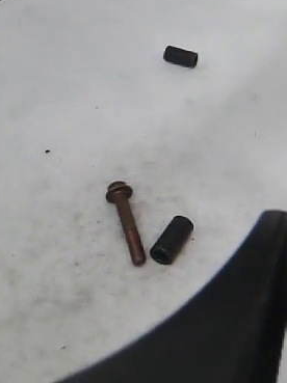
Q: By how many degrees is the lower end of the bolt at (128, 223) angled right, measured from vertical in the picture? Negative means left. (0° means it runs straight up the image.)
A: 17
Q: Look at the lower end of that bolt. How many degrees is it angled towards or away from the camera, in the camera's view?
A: Towards the camera by 37°.
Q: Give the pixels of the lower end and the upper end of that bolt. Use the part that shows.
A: (141, 265) and (115, 181)
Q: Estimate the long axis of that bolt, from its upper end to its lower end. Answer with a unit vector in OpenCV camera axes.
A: (0.26, 0.73, -0.63)
